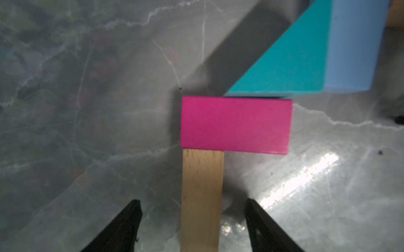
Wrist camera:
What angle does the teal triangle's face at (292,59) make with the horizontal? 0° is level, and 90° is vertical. 2°
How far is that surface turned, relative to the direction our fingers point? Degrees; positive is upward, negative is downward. 23
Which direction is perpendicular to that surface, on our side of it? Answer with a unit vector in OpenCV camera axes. [-0.08, 0.06, -1.00]
